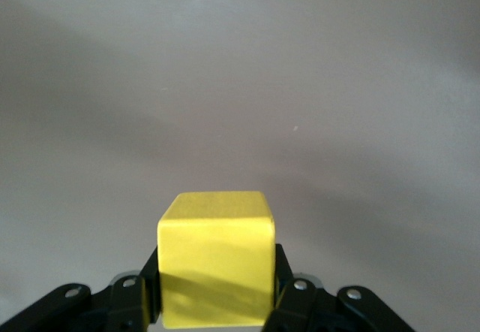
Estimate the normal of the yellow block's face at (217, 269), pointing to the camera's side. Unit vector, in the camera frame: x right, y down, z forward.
(0.00, 0.13, -0.99)
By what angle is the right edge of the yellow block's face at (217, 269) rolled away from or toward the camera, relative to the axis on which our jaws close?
0°
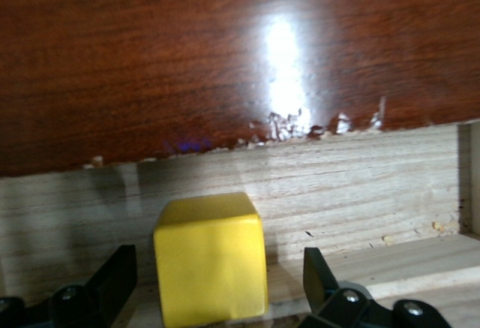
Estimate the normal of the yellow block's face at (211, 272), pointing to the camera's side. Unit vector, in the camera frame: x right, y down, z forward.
(0.12, 0.12, -0.99)
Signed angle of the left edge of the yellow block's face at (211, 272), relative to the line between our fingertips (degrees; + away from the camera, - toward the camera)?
-7
